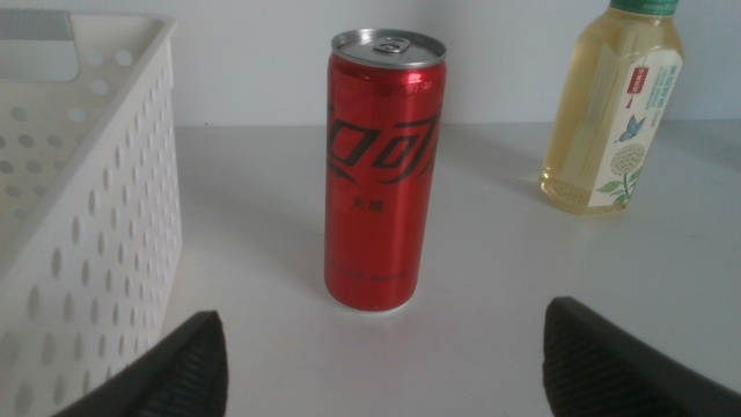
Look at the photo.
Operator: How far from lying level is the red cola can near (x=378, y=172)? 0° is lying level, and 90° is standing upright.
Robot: 85 deg
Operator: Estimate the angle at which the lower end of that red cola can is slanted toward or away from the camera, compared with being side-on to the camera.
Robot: 34 deg away from the camera
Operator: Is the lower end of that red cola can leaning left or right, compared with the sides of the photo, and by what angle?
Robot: 3 deg left
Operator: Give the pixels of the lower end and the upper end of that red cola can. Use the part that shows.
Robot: (x=370, y=310) and (x=386, y=29)
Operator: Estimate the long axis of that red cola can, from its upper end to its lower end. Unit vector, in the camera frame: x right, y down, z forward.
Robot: [-0.04, 0.81, 0.58]
